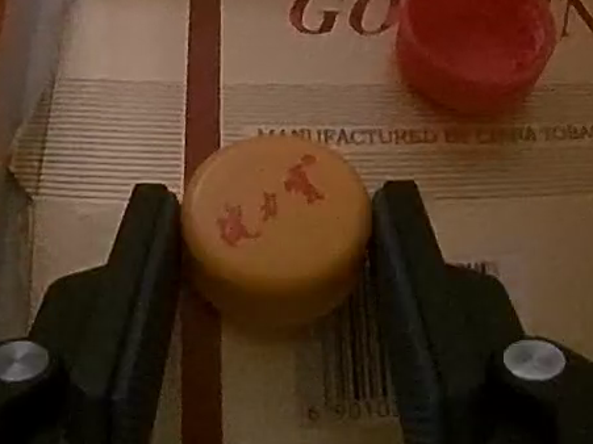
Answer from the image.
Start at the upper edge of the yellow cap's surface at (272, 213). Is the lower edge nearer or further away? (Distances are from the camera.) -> nearer
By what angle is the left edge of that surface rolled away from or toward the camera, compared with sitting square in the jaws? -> 1 degree away
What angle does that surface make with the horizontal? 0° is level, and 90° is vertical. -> 8 degrees
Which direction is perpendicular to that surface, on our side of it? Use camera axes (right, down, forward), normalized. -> x=0.01, y=-0.46, z=-0.89
